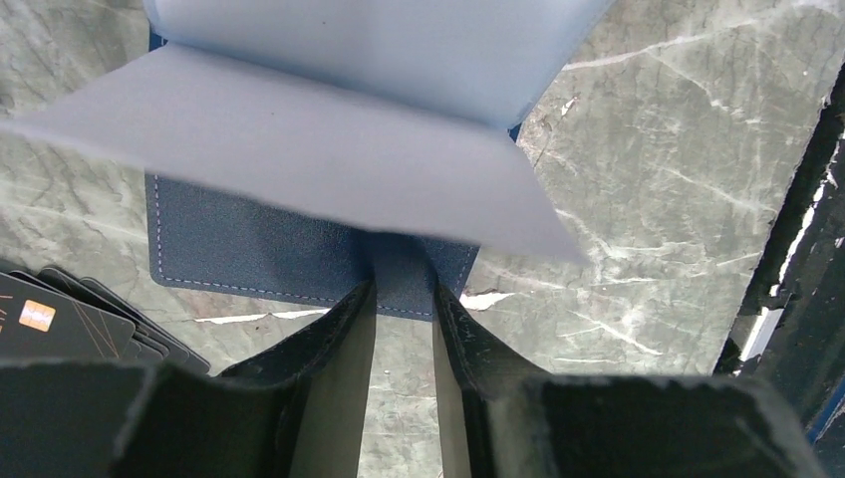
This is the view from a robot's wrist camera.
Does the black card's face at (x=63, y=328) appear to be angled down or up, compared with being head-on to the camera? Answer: Down.
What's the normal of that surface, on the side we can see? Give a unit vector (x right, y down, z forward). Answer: (0.13, 0.47, -0.87)
